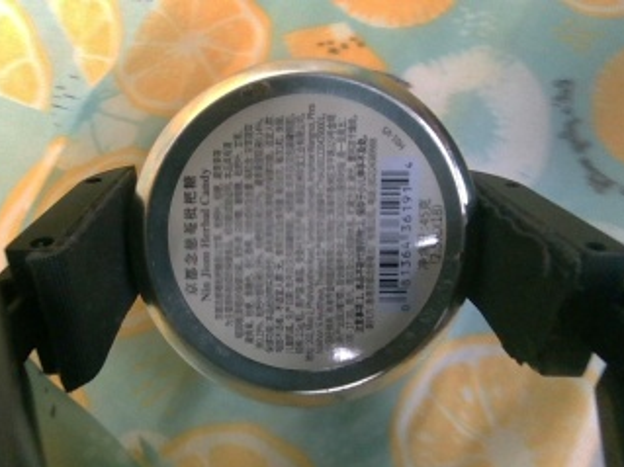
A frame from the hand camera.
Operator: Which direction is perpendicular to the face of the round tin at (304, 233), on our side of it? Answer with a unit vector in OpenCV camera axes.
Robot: [0.08, 0.11, -0.99]
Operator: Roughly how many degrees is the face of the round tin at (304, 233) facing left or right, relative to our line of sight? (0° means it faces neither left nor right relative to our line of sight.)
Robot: Right by 4 degrees.
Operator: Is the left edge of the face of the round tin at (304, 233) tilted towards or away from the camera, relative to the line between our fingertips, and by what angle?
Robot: Away by 1 degree.
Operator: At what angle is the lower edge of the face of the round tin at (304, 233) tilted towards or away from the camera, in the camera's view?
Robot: Away by 6 degrees.
